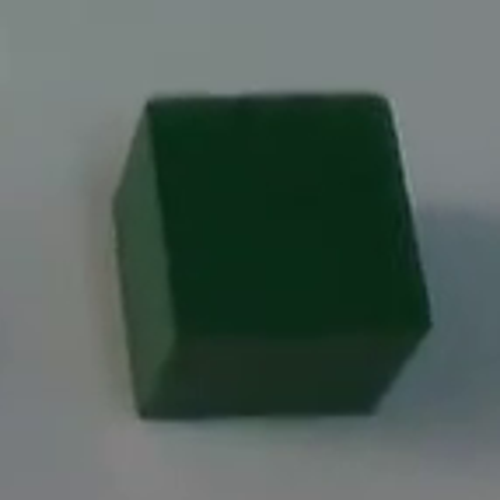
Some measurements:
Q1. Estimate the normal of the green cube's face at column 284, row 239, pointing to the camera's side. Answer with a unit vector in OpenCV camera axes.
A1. x=0.18, y=-0.38, z=-0.91

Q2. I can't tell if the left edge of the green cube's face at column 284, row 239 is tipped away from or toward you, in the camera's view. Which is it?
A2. Toward

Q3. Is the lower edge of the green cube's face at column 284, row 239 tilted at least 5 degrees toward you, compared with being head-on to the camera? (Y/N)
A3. Y

